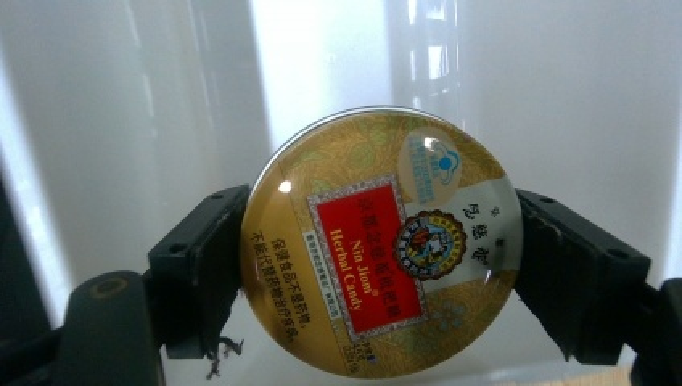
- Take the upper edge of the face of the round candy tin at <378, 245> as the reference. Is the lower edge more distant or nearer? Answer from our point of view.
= more distant
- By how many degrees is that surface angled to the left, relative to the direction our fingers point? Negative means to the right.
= -2
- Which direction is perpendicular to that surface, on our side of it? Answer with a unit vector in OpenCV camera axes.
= (0.04, 0.20, -0.98)
